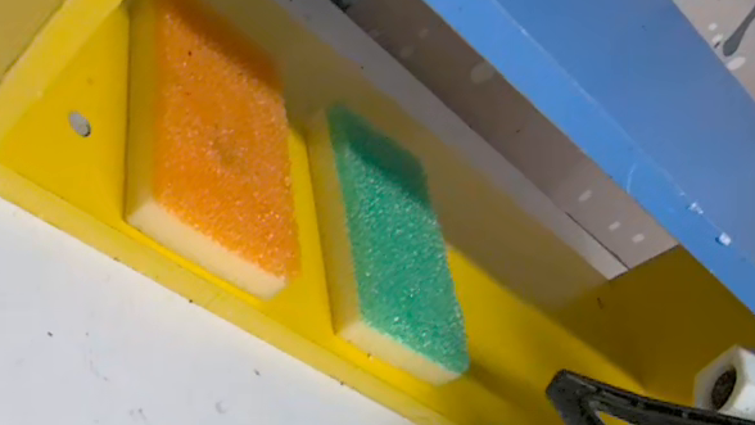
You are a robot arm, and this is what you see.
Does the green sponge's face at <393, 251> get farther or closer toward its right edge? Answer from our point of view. farther
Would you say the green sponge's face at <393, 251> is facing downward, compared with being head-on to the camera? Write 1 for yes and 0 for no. 0
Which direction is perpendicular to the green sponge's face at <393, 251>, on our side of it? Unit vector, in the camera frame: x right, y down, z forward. [0.74, -0.48, -0.46]
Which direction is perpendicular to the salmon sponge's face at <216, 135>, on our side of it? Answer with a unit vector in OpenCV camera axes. [0.76, -0.49, -0.43]
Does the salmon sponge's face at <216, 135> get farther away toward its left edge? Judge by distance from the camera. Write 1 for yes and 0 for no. 0
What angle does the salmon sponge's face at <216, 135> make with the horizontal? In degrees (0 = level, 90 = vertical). 1 degree
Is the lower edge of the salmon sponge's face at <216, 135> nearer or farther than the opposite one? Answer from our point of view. nearer
